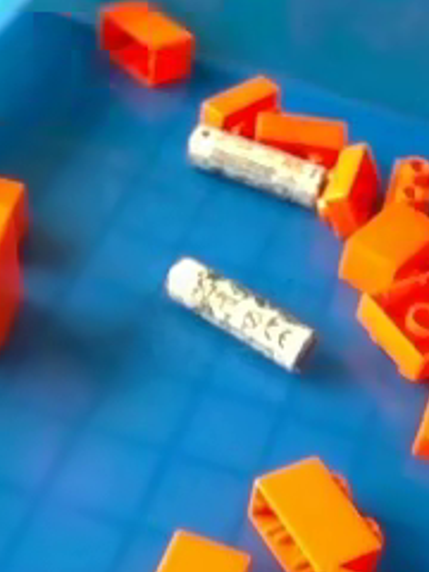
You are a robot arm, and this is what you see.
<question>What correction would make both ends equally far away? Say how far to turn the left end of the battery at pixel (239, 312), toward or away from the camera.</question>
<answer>turn it 22° toward the camera</answer>
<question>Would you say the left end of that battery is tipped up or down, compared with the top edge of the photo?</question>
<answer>up</answer>
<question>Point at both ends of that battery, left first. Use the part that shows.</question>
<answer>(169, 270) and (307, 354)</answer>
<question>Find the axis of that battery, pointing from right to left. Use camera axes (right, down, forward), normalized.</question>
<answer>x=-0.79, y=-0.46, z=0.40</answer>
